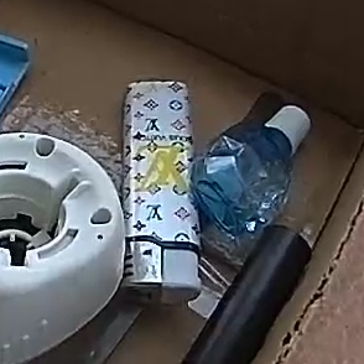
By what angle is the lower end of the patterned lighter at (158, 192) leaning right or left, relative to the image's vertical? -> Right by 2°
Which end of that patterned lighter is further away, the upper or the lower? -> The upper end
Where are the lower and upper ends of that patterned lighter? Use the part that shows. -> (162, 304) and (153, 80)
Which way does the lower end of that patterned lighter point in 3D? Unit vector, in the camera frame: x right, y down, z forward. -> x=0.05, y=0.78, z=-0.62
